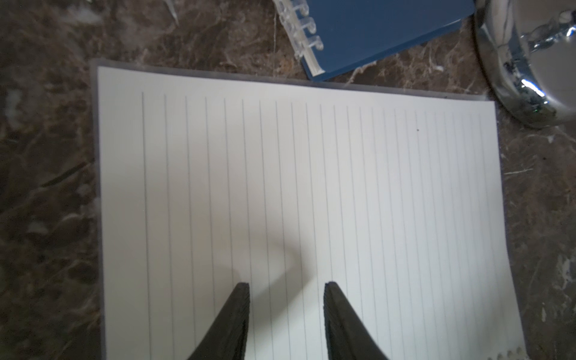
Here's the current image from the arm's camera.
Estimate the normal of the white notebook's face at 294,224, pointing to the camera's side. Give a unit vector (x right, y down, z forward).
x=0.29, y=-0.06, z=-0.96
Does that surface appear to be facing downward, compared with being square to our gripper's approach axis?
nope
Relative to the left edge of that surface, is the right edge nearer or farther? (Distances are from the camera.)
farther
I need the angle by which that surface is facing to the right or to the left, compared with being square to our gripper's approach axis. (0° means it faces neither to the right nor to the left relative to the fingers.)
to the right by 19 degrees
